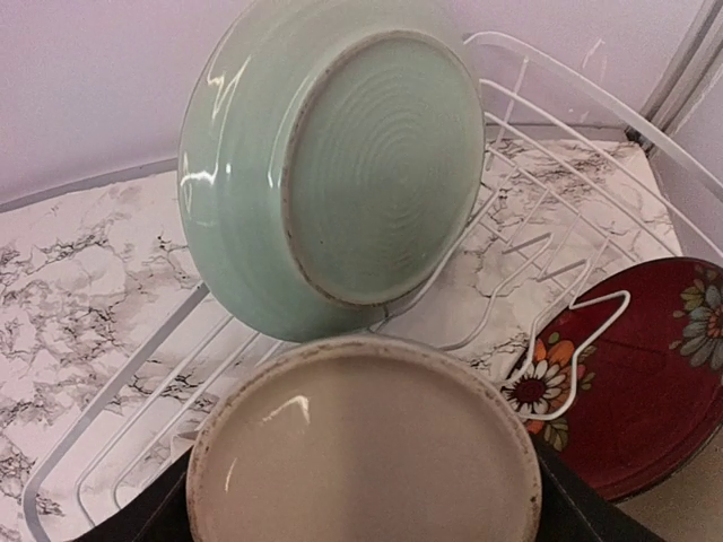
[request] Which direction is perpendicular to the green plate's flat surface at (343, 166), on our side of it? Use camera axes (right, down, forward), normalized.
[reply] [0.66, 0.47, -0.59]
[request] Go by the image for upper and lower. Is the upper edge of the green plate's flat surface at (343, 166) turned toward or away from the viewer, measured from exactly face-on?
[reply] toward the viewer
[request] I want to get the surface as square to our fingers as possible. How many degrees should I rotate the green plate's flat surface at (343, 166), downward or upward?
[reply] turn it 12 degrees upward
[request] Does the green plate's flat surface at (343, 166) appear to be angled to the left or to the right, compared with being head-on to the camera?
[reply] to the right
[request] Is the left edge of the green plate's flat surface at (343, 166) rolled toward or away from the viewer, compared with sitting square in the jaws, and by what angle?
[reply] 40 degrees toward the viewer
